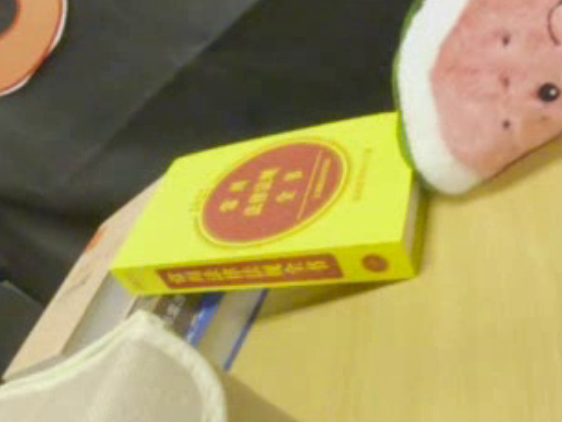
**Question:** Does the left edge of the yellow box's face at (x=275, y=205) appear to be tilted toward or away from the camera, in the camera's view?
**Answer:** Away

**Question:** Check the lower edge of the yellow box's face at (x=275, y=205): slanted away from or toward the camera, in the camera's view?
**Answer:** Toward

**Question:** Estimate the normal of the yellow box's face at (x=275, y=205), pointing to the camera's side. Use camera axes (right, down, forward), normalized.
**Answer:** (-0.39, -0.71, -0.58)

